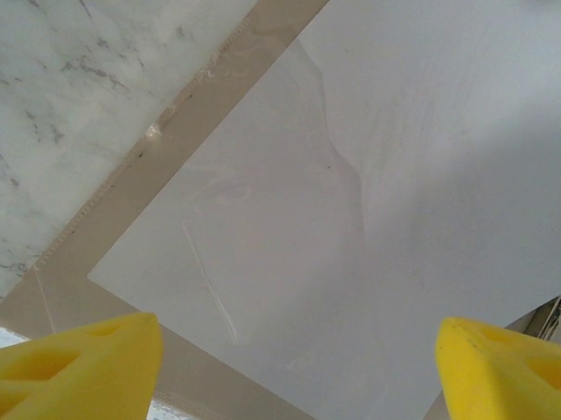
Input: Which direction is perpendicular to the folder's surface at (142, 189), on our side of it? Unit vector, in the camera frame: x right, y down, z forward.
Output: x=0.33, y=0.09, z=-0.94
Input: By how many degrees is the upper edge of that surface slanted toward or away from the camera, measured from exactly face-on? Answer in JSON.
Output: {"direction": "toward", "degrees": 2}
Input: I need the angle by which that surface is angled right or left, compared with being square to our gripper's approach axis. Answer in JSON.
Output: {"direction": "right", "degrees": 24}
